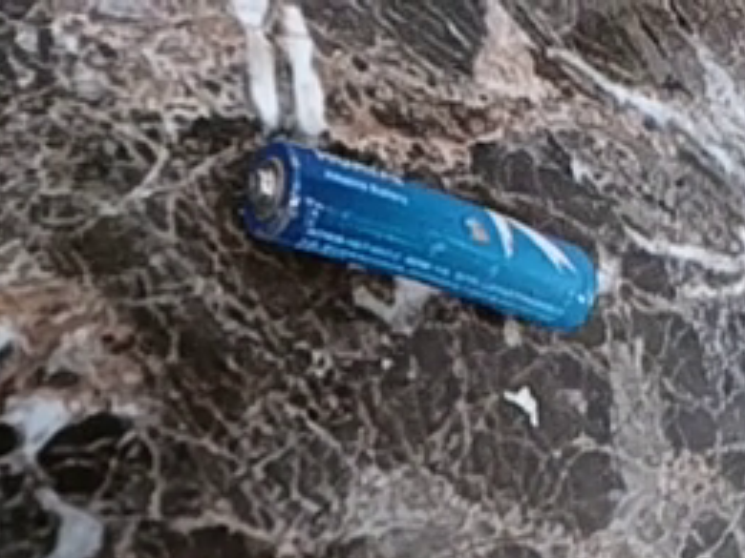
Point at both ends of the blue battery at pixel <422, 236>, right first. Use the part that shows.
<595, 300> and <247, 185>
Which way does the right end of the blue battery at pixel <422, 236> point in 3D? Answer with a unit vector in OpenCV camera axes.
[0.81, 0.20, 0.55]
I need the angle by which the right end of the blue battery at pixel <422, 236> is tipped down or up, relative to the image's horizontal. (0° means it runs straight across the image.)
Down by 18 deg
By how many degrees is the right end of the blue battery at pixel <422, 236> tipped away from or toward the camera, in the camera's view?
Away from the camera by 37 deg
